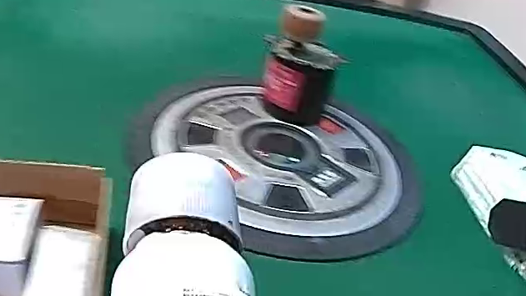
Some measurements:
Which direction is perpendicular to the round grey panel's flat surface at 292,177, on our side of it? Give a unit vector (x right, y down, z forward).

[0.20, -0.81, -0.55]

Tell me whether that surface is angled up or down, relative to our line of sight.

Up

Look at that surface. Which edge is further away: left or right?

Right

